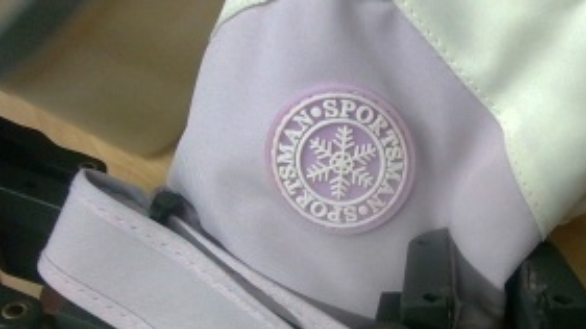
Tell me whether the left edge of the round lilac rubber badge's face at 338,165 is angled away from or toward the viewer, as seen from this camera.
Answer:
Away from the viewer.
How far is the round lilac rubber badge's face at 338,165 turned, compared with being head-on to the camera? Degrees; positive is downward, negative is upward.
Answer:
7
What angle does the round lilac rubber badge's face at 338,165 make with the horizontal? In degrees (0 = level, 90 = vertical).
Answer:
42°.
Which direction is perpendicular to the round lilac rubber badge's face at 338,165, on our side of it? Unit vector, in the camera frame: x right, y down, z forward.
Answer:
x=-0.36, y=0.11, z=-0.93
